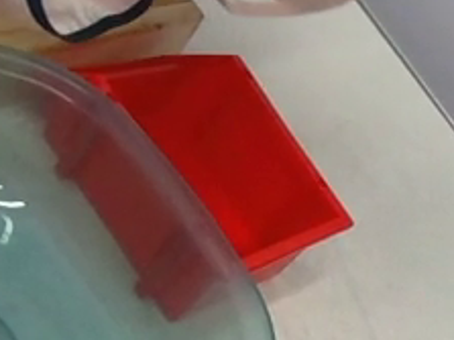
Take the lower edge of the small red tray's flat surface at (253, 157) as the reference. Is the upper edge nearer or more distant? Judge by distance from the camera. nearer
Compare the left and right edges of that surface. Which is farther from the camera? left
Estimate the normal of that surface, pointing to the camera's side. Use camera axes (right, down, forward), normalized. x=-0.67, y=0.19, z=-0.72
